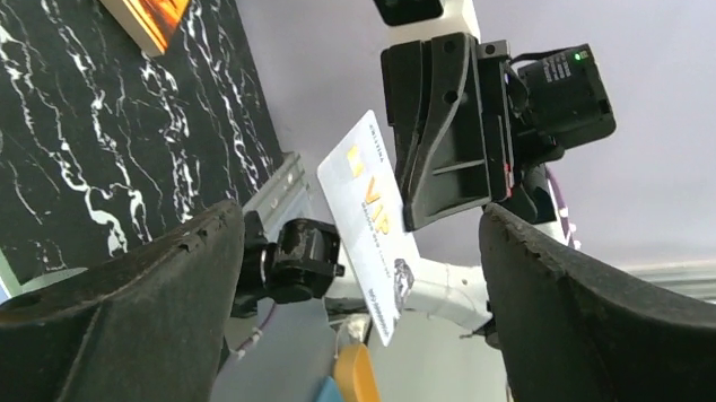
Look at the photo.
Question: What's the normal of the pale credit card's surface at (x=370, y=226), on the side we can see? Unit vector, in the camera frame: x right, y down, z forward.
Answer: x=0.87, y=-0.02, z=-0.50

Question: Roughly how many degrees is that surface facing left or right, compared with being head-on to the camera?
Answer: 62° right.

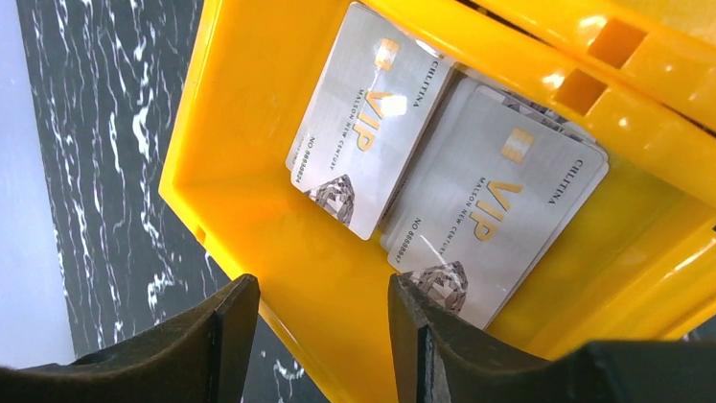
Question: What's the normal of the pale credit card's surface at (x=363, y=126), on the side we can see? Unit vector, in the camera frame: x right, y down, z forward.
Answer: x=-0.52, y=0.17, z=-0.84

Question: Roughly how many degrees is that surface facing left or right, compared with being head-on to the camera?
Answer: 31° left.

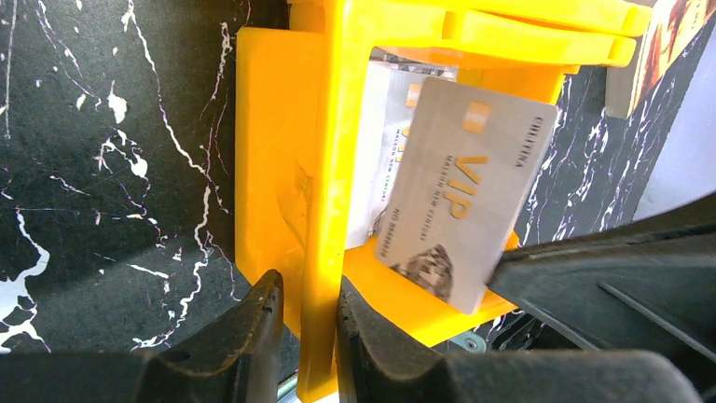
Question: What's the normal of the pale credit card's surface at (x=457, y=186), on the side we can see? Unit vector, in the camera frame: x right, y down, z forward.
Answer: x=-0.74, y=-0.02, z=-0.67

